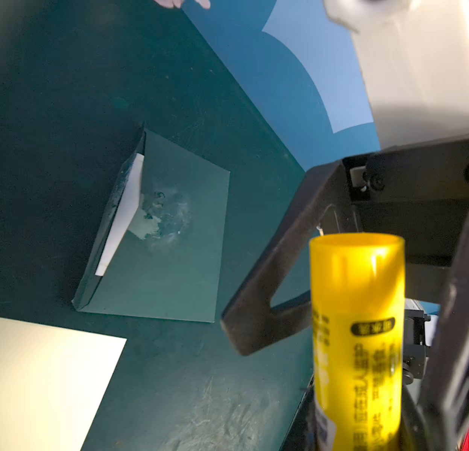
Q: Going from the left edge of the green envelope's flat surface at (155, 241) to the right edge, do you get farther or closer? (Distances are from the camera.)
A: farther
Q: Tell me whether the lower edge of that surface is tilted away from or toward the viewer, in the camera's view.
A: toward
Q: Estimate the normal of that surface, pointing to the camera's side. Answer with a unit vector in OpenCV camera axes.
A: x=0.45, y=-0.43, z=-0.79
